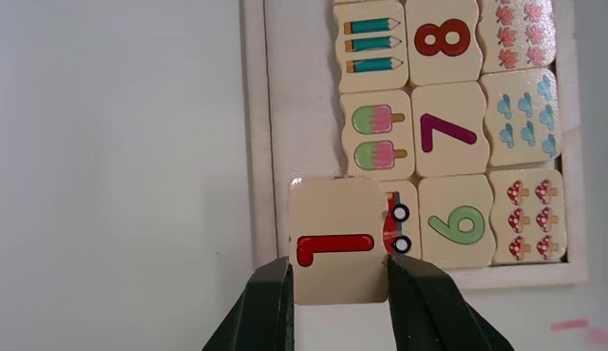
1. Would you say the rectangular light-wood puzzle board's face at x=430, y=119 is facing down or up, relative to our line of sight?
up
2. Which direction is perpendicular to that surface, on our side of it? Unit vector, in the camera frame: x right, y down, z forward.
x=-0.07, y=-0.14, z=-0.99
